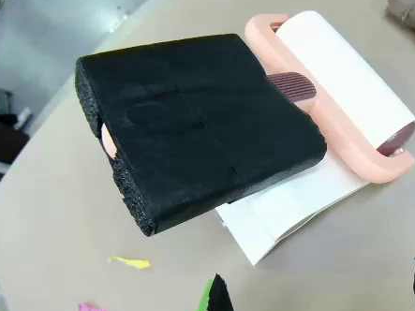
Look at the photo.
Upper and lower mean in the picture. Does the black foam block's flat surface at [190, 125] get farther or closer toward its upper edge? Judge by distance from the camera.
farther
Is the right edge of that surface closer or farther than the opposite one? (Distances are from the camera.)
farther
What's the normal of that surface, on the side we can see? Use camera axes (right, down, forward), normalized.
x=0.27, y=-0.58, z=-0.77
